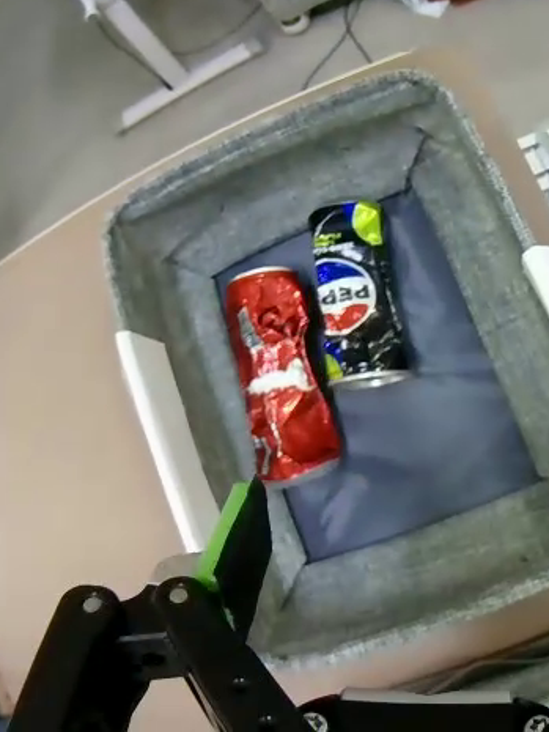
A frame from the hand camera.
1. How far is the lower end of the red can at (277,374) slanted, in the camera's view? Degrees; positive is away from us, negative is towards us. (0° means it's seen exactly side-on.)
-12
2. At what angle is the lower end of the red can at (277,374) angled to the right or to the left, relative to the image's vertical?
right by 14°
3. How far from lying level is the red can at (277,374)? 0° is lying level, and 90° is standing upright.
1°
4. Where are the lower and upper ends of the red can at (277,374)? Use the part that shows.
(303,479) and (253,269)
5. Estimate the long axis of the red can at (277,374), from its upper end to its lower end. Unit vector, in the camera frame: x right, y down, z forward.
[0.23, 0.95, -0.22]
